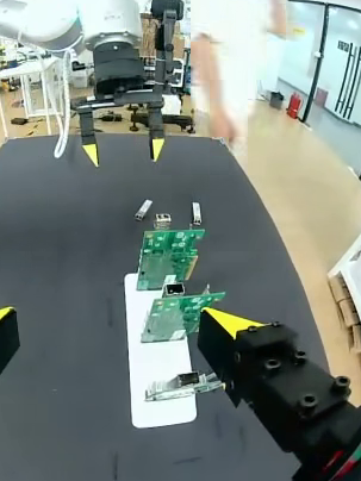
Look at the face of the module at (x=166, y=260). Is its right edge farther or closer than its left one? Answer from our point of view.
farther

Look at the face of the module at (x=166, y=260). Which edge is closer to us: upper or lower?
the upper edge

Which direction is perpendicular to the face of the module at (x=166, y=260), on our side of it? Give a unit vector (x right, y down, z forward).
x=0.20, y=0.78, z=-0.60

